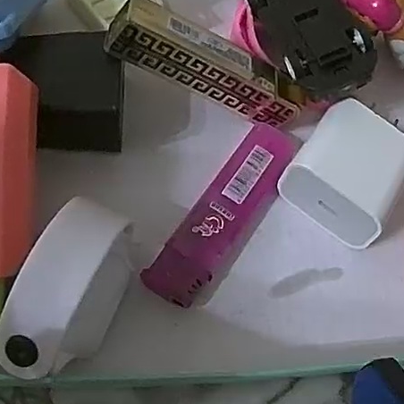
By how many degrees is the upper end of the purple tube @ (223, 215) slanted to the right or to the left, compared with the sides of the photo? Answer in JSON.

{"direction": "right", "degrees": 35}

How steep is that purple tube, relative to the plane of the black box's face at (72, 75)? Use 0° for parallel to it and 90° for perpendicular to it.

2°

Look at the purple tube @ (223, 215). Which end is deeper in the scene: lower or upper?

upper

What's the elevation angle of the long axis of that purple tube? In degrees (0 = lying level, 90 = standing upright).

1°

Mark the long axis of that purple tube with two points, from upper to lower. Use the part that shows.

(281, 130) and (163, 300)

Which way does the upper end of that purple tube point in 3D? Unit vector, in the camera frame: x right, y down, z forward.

[0.53, -0.73, 0.42]

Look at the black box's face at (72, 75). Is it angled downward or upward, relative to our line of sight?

up

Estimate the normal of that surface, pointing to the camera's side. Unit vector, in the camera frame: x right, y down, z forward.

[0.06, -0.43, -0.90]

